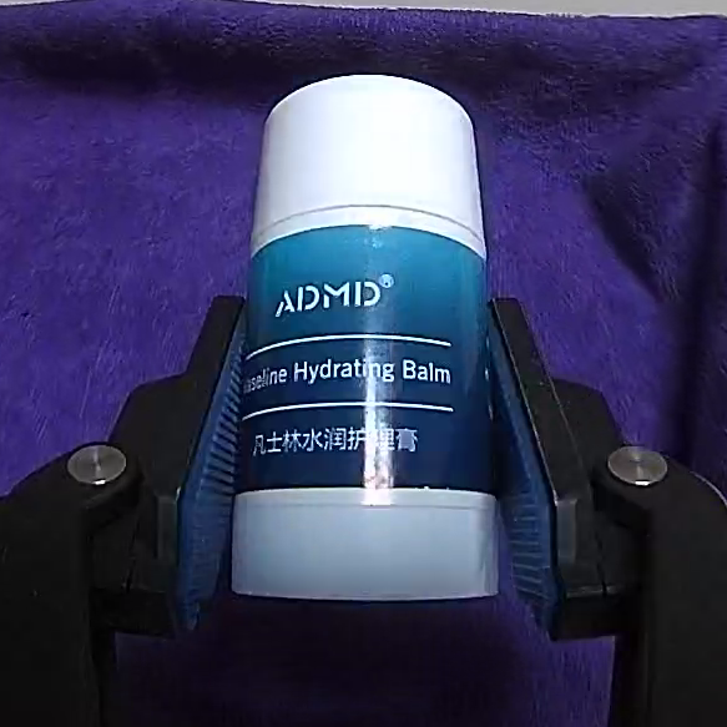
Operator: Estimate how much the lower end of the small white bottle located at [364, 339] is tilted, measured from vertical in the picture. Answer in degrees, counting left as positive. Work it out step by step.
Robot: Ends: lower [354, 600]; upper [374, 76]
Result: 2
